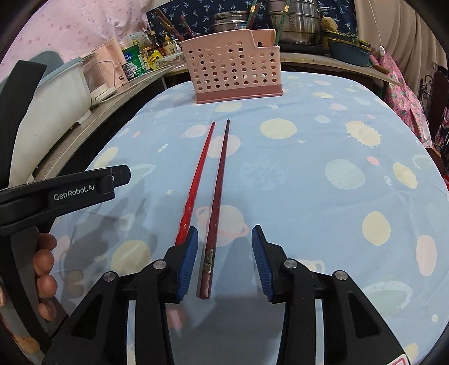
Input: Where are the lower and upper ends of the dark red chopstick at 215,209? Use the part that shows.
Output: 204,299 and 228,119
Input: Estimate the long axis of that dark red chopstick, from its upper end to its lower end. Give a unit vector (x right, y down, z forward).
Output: [-0.08, 0.74, -0.66]
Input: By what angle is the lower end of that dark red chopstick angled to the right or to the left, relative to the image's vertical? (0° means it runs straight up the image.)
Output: 8 degrees to the left.
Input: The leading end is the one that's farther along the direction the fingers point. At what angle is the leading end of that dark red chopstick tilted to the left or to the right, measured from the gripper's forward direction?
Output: 6 degrees to the right.
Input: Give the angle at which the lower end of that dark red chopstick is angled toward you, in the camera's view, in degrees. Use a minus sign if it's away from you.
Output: 44
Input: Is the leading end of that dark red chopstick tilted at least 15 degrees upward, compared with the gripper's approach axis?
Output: Yes.
